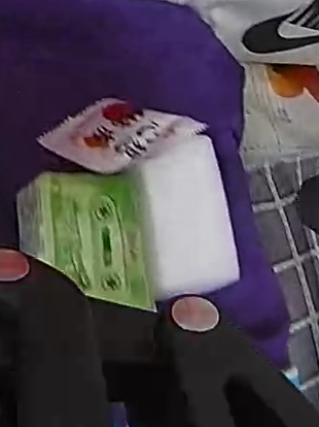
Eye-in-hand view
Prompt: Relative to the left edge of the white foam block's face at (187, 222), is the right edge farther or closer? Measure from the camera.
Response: Farther

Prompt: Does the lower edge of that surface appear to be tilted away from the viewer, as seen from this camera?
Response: No

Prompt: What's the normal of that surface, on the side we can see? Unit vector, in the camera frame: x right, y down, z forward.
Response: (0.56, -0.28, -0.78)

